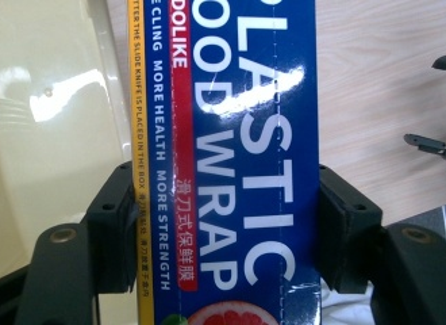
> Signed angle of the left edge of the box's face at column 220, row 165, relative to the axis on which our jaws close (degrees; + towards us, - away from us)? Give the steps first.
Normal (right, down, forward): x=0.17, y=0.00, z=-0.99
Line between the fingertips: x=0.99, y=0.00, z=0.11
Result: 4
